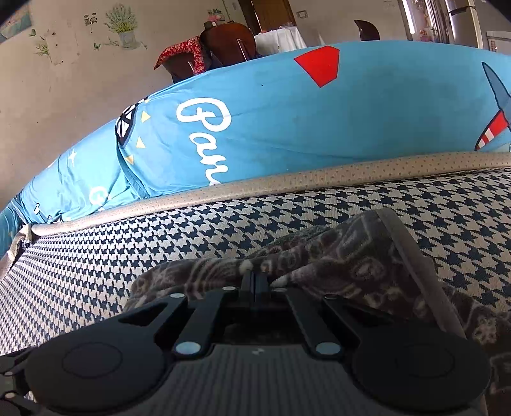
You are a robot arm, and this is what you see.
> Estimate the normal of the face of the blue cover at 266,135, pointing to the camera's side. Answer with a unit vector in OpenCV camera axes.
(-0.26, 0.32, -0.91)
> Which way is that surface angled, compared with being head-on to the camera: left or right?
Left.
